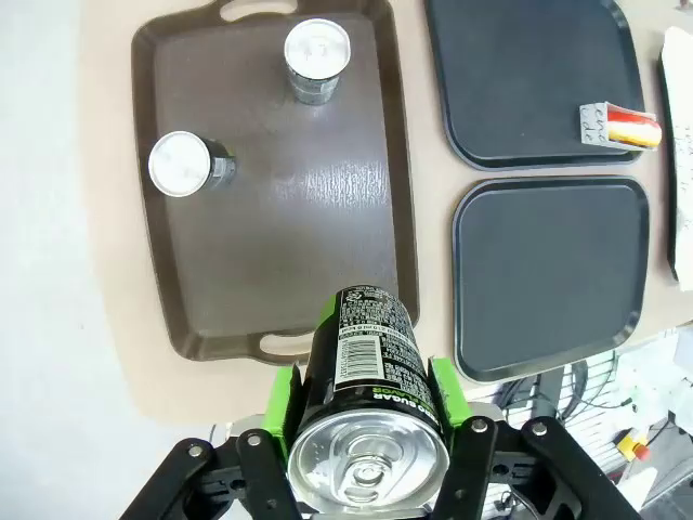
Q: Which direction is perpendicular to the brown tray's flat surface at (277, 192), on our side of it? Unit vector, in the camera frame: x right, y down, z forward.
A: (0.11, 0.22, -0.97)
